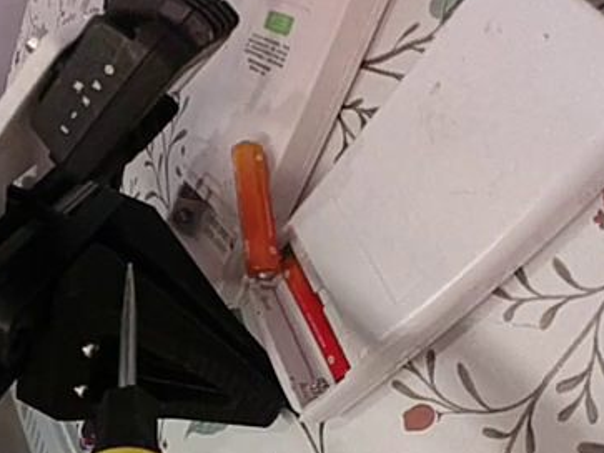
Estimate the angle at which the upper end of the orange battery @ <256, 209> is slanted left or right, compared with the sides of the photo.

8° left

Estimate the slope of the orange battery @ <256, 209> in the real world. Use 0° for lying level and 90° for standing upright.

2°

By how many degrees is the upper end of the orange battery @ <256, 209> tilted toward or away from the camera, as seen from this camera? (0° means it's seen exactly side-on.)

20° away from the camera

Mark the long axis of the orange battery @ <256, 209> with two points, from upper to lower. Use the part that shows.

<246, 142> and <264, 276>

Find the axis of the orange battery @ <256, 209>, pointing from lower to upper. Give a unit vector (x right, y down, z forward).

x=-0.13, y=-0.95, z=0.30

